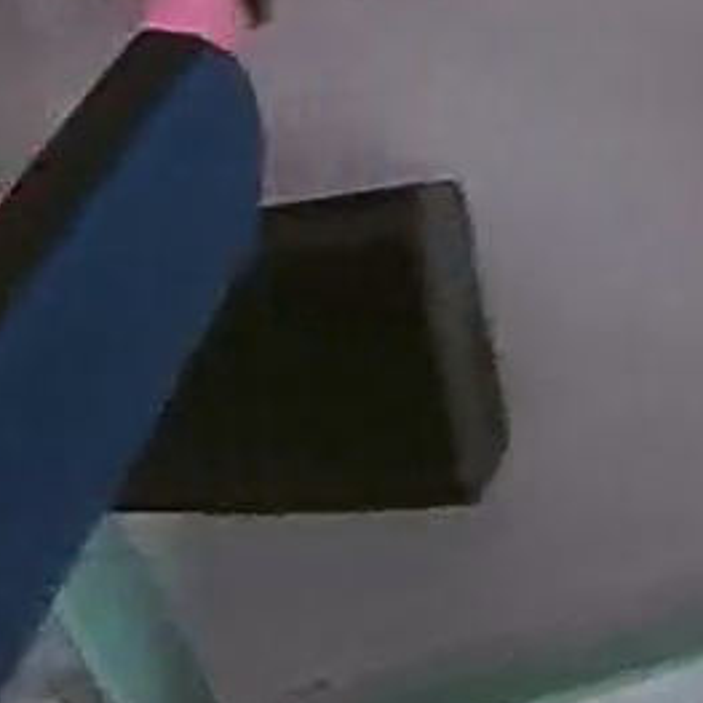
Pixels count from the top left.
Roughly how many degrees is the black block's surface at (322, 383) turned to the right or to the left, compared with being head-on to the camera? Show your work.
Normal (right, down, forward): [-0.36, 0.20, -0.91]
Result: Left by 23 degrees
